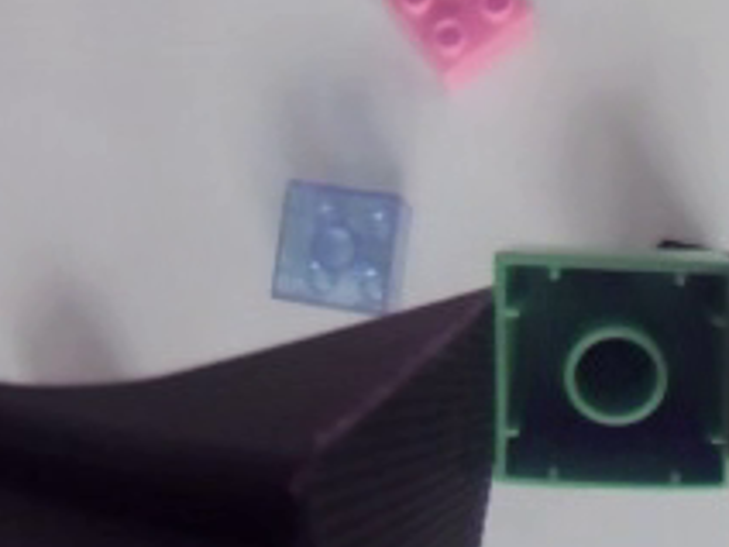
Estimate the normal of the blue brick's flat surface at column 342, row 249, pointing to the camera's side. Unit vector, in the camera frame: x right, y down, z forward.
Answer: [-0.21, -0.10, -0.97]
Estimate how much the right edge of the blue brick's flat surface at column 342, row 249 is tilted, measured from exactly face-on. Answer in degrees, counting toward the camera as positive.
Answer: 14
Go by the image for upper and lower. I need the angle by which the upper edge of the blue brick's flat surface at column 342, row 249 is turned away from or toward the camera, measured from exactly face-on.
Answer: 8° away.
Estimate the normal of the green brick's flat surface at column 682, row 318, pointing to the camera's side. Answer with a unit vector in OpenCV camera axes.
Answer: [-0.37, 0.14, -0.92]
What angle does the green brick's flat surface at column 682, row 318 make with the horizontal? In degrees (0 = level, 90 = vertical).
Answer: 15°.
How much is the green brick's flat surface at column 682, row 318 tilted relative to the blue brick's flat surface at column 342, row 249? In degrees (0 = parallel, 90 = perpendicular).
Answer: 17°.
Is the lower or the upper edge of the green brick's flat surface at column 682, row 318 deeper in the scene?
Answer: Lower.
